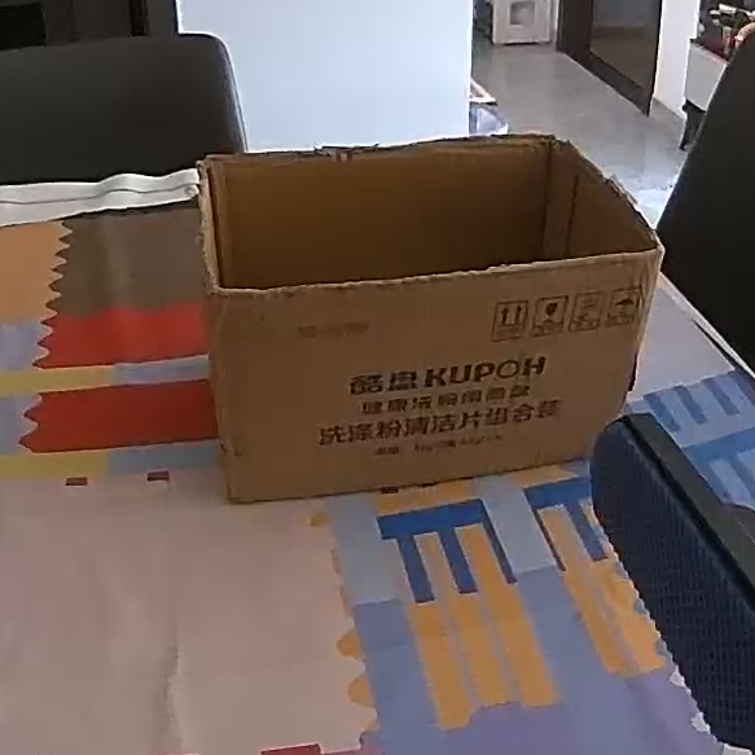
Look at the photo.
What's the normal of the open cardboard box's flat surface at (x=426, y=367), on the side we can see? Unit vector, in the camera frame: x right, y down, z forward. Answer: [0.17, 0.66, -0.73]
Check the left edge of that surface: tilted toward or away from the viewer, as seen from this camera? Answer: Toward the viewer.
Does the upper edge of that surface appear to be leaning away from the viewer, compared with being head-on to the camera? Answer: No.
